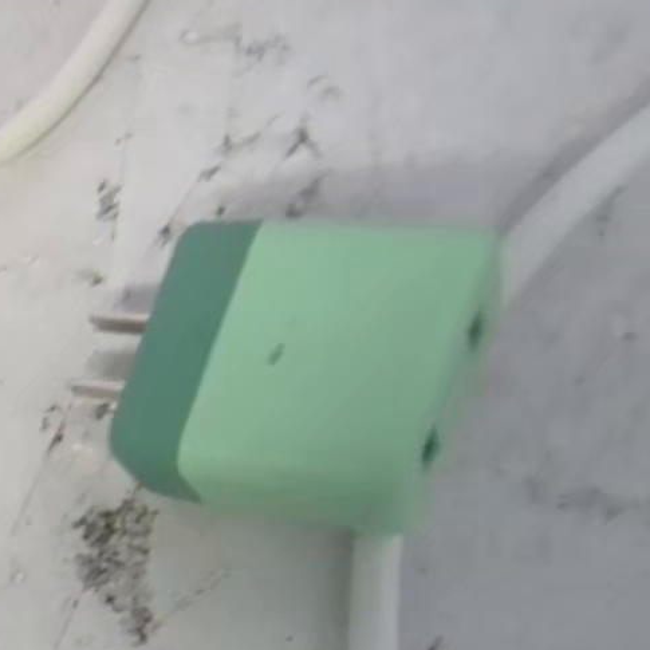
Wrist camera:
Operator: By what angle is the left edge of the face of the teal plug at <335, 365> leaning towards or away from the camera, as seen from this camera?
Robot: Away by 5 degrees
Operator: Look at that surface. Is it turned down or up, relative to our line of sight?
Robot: Up
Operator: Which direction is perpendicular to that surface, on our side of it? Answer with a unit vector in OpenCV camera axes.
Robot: (-0.10, -0.39, -0.92)
